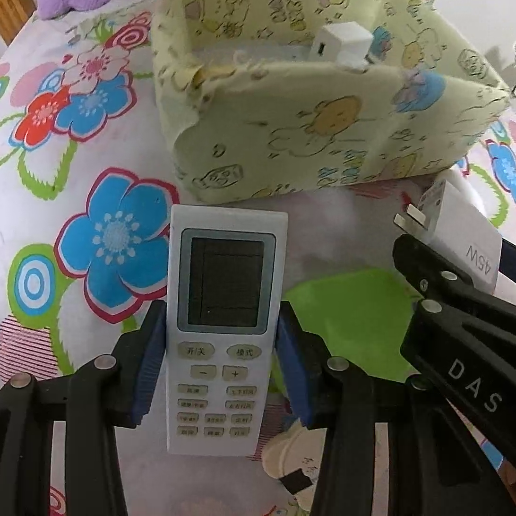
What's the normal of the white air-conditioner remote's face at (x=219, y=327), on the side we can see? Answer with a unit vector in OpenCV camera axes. x=0.15, y=0.06, z=-0.99
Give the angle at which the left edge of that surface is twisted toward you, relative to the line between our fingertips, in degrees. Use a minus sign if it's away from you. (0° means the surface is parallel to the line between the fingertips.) 0
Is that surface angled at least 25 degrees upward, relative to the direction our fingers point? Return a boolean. False
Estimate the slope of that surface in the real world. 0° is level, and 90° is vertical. 18 degrees
